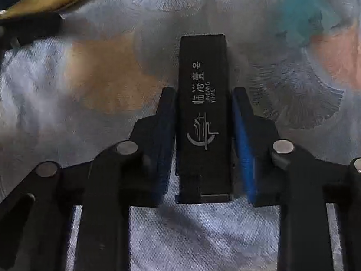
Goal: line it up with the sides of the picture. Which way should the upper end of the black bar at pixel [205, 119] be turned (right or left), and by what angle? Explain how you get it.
Ends: upper [204, 34]; lower [206, 204]
Result: turn it right by 1°
